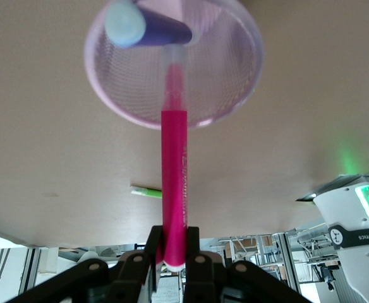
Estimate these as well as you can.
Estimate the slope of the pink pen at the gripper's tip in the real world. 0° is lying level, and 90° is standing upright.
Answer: 59°
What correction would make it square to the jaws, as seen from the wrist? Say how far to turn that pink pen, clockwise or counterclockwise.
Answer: 0°
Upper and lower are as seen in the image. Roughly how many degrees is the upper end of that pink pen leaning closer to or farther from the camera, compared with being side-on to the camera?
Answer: 4° closer to the camera
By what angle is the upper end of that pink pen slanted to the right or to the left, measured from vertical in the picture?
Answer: 1° to the left
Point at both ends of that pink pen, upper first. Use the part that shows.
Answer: (172, 45) and (175, 271)
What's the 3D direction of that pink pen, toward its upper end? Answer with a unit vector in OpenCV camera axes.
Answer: [-0.01, -1.00, -0.04]
